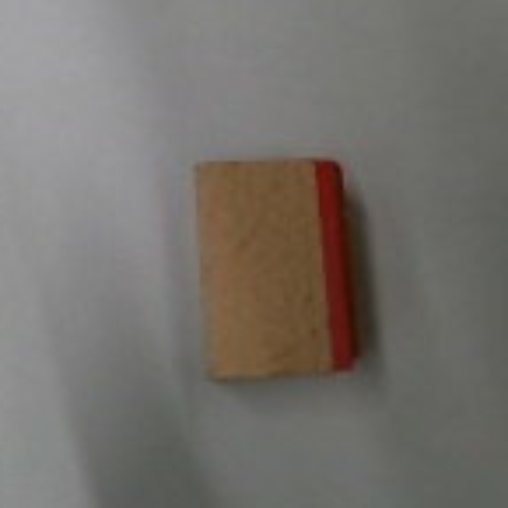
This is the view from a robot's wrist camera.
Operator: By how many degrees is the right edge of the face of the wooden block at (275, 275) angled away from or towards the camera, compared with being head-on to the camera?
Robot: Away by 4 deg
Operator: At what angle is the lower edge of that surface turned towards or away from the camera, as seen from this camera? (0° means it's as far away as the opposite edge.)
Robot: Towards by 7 deg
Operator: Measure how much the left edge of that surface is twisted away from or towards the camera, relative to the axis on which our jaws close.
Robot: Away by 2 deg
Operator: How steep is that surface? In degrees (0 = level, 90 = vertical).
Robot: 2 deg
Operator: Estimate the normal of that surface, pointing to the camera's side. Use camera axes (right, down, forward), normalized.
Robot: (0.03, -0.15, -0.99)
